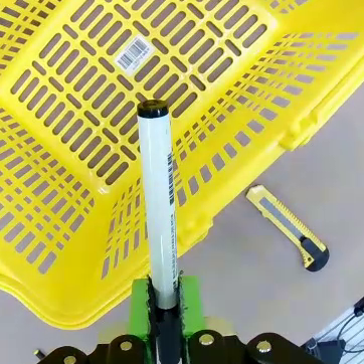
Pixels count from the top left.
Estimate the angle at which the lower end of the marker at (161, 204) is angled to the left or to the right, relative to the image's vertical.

3 deg to the right

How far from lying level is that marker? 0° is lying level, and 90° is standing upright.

14 deg

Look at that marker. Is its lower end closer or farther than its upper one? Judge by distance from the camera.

Farther

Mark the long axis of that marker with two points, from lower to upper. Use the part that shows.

(166, 309) and (155, 99)

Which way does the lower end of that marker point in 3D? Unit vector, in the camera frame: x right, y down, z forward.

x=0.01, y=0.86, z=0.51

